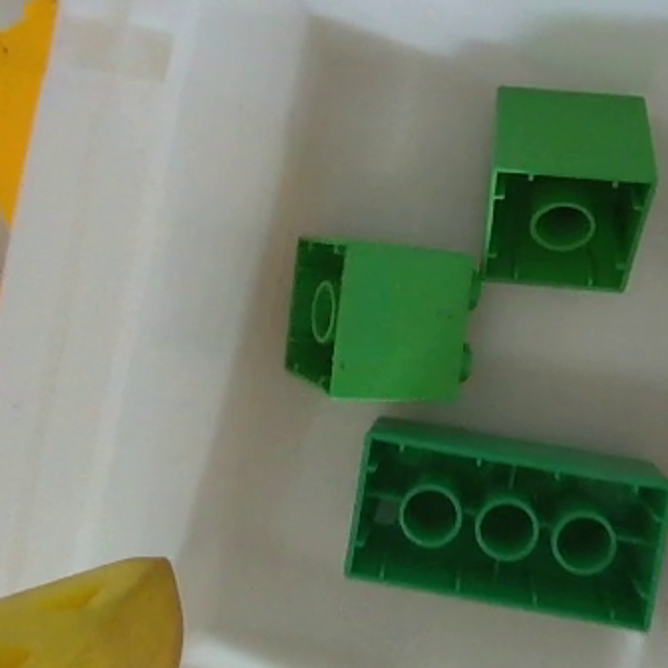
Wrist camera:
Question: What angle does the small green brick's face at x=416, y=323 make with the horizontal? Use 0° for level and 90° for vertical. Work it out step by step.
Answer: Normal (right, down, forward): x=0.41, y=0.18, z=-0.90
Up: x=-0.20, y=0.10, z=-0.97
Result: 36°.

